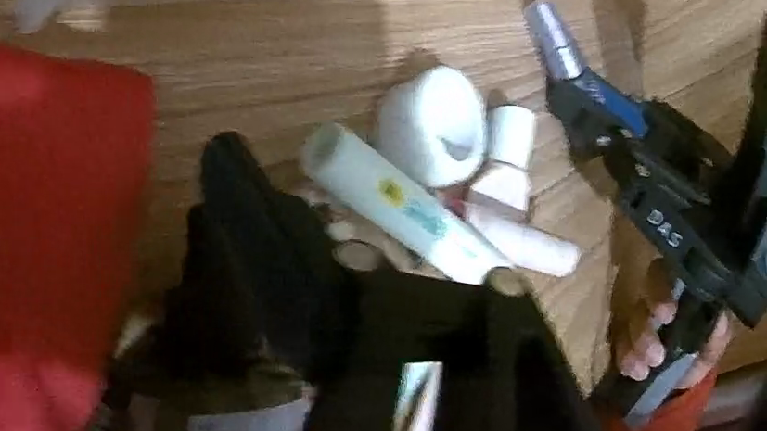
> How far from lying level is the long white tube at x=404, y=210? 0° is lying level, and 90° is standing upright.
1°
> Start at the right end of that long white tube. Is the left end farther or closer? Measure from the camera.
closer
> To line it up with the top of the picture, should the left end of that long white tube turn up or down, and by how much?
turn it down by 37°
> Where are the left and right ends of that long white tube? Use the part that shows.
x=307, y=139 and x=498, y=281
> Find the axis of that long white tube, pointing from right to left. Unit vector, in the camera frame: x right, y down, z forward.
(-0.62, -0.43, -0.65)
